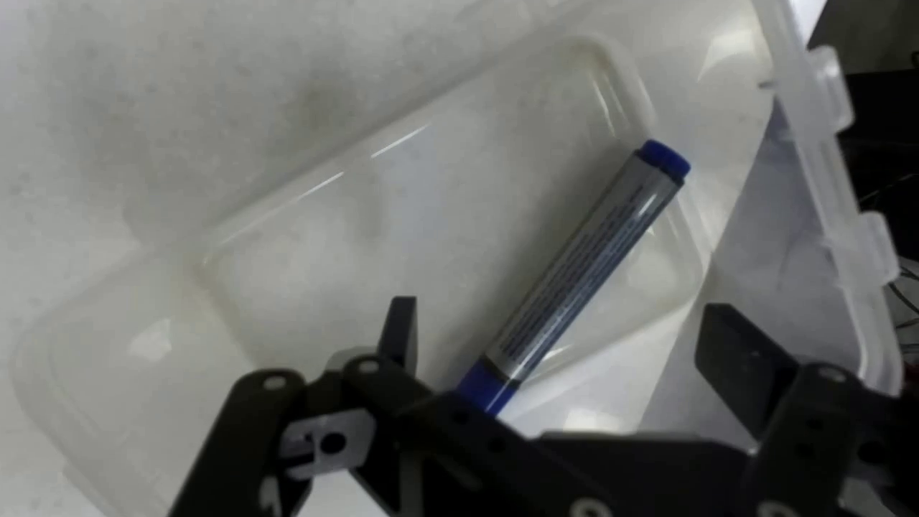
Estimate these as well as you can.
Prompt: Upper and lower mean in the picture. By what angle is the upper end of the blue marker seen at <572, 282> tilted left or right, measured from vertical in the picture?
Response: 38 degrees right

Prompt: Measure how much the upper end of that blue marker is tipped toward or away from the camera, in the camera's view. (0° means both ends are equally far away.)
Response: 15 degrees toward the camera

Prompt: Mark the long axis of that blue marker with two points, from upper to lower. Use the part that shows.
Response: <674, 151> and <475, 406>

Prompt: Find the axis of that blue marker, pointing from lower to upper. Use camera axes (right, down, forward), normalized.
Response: (0.53, -0.78, -0.32)

